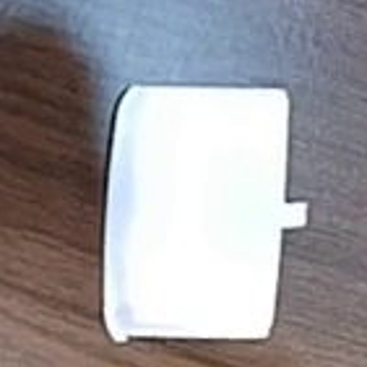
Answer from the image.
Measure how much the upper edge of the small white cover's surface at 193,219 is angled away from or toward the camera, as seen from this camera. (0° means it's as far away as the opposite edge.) toward by 8°
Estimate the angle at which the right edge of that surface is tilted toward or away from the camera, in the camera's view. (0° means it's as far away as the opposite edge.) away by 10°
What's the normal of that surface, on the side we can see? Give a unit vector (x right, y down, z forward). x=0.17, y=0.09, z=-0.98
